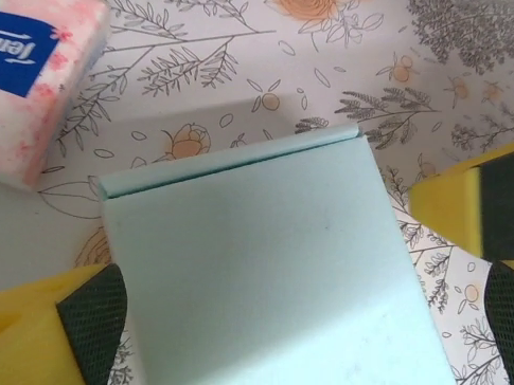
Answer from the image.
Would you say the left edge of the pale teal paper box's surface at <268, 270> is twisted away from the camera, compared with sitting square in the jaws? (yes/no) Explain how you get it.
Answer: Normal (right, down, forward): x=0.35, y=-0.17, z=-0.92
Line between the fingertips: x=0.99, y=-0.01, z=-0.11
Result: no
